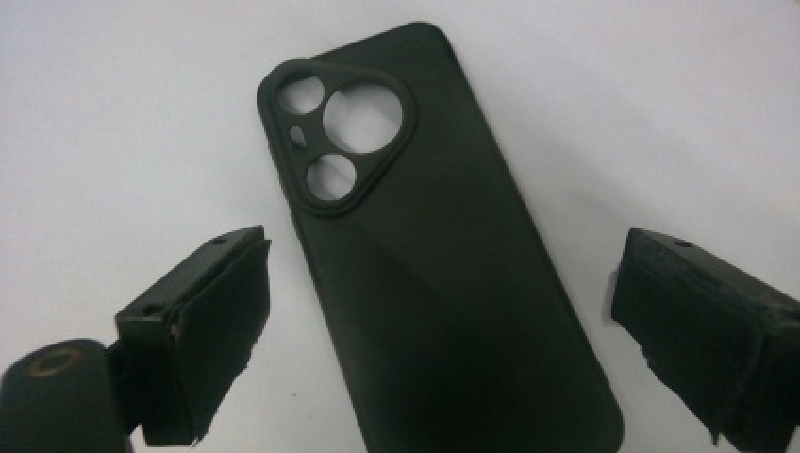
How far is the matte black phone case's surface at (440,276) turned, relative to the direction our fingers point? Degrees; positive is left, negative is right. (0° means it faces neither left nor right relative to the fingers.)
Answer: 4
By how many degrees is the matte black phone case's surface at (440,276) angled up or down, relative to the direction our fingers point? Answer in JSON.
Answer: {"direction": "up", "degrees": 30}
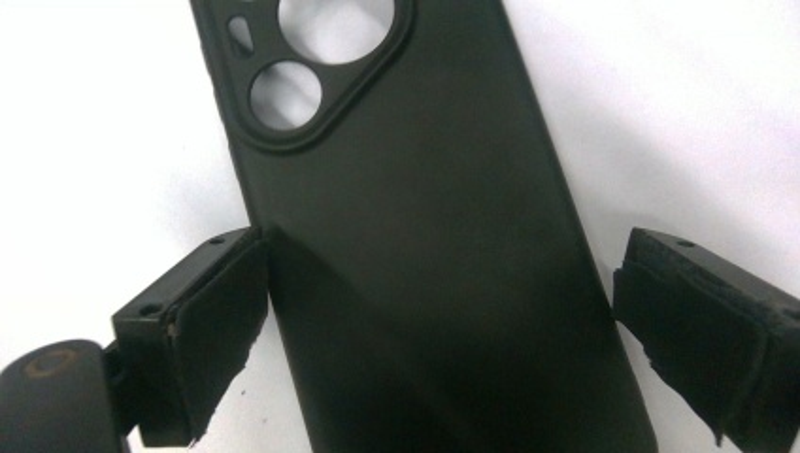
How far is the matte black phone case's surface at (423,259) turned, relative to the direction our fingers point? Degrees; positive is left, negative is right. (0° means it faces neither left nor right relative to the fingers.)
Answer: 3
